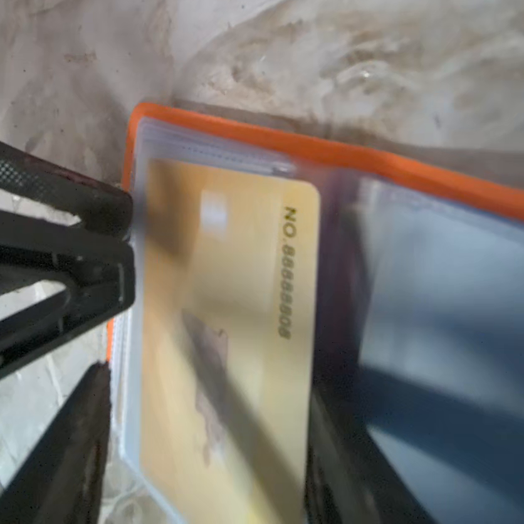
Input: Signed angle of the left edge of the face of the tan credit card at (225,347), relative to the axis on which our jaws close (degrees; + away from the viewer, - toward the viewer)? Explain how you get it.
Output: Normal (right, down, forward): x=-0.59, y=0.23, z=-0.78
Line between the fingertips: x=0.99, y=-0.02, z=0.14
Result: 44
